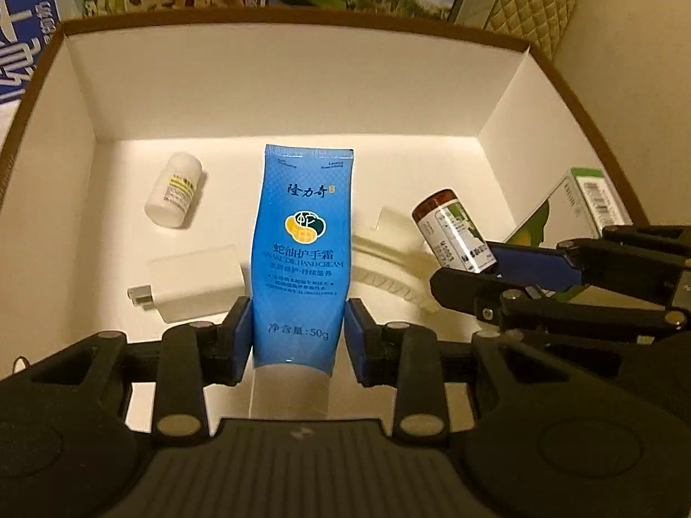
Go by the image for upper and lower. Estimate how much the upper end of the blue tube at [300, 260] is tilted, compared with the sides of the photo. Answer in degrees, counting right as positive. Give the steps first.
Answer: Ends: upper [304, 147]; lower [296, 373]
Result: 2
